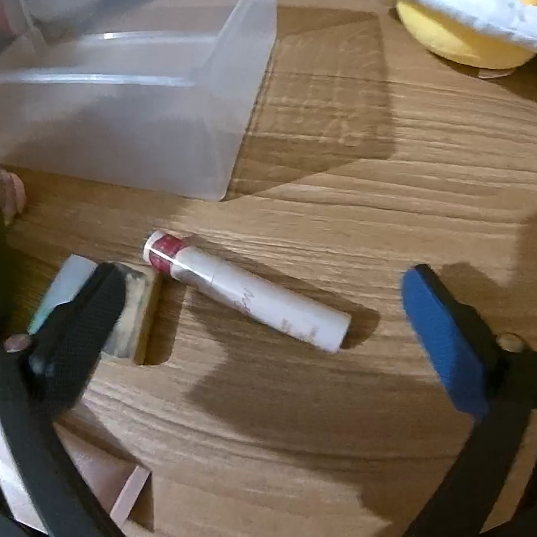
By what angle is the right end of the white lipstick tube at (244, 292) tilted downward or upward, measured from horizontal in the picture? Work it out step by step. Ends: right (344, 337); left (147, 240)
Result: 26° down
